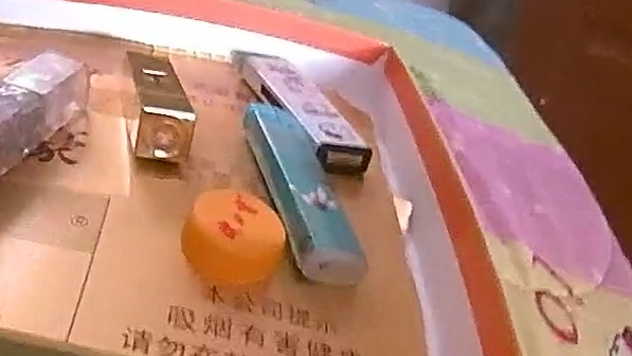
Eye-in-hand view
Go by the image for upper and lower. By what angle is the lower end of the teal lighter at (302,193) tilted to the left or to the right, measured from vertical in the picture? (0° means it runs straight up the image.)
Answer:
To the right by 23 degrees
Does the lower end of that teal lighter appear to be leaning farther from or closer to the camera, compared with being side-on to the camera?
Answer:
Closer to the camera
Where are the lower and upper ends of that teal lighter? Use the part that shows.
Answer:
(340,289) and (259,100)
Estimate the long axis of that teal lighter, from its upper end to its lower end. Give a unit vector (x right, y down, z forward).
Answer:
(0.28, 0.61, -0.74)
